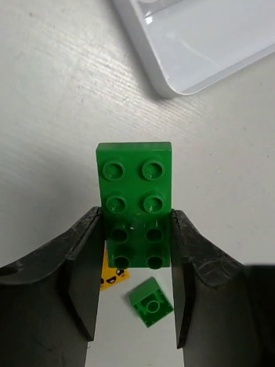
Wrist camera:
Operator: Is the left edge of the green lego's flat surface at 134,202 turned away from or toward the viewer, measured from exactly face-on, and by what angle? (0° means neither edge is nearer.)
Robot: away by 3 degrees
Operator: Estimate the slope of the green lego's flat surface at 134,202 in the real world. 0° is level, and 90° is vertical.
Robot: 19 degrees
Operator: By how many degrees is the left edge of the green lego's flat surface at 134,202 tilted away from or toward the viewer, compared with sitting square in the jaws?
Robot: toward by 1 degree
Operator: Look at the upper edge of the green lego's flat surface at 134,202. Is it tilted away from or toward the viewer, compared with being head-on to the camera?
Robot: toward
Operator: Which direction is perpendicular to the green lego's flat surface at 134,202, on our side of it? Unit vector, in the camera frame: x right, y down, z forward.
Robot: x=-0.03, y=0.43, z=-0.90
